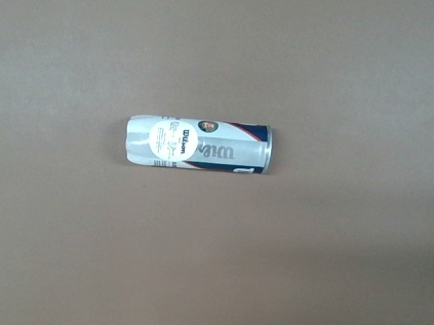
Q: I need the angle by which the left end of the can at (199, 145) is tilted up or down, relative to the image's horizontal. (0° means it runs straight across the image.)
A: Up by 4°.
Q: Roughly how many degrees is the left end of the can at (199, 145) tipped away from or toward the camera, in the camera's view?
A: 0°.
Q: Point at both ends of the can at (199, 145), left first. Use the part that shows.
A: (126, 140) and (271, 150)
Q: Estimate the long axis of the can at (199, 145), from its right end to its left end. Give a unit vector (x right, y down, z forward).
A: (-1.00, -0.07, -0.05)
